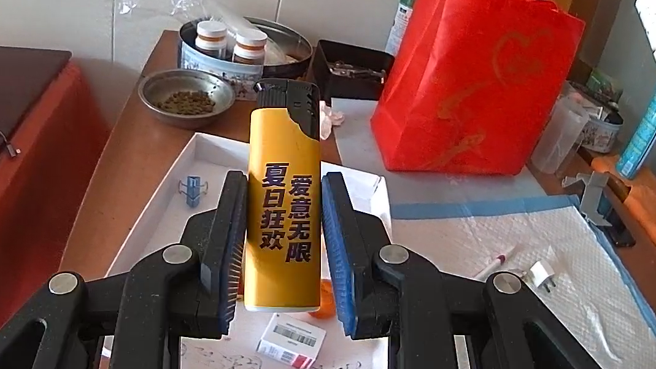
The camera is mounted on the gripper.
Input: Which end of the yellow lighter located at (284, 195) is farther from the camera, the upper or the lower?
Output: The upper end.
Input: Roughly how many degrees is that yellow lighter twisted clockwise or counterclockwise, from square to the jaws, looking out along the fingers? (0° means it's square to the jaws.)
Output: 1° clockwise.
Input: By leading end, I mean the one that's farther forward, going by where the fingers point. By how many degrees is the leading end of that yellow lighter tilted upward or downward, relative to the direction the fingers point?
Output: 50° upward.
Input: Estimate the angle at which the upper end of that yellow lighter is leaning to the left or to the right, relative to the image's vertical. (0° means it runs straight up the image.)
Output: 0°.
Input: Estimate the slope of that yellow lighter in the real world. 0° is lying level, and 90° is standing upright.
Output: 35°.
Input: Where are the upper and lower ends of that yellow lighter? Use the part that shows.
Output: (284, 79) and (283, 310)
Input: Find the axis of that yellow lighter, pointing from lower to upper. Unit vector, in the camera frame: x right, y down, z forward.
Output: x=-0.03, y=-0.98, z=0.20
